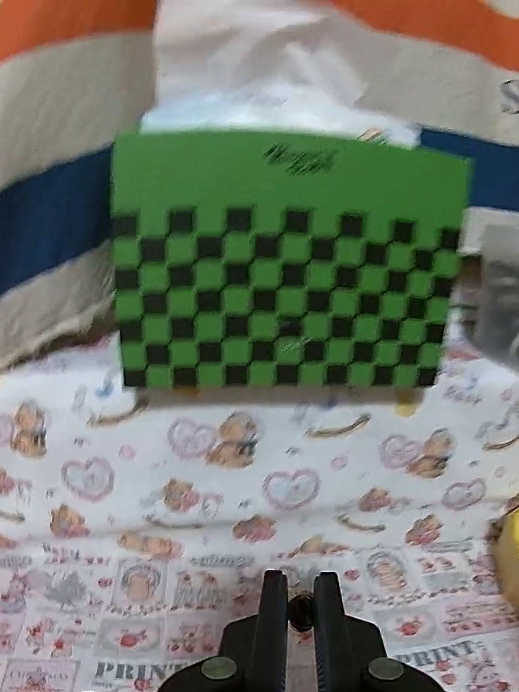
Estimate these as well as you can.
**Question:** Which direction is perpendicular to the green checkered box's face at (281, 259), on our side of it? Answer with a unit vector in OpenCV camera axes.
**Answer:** [0.08, 0.32, -0.95]

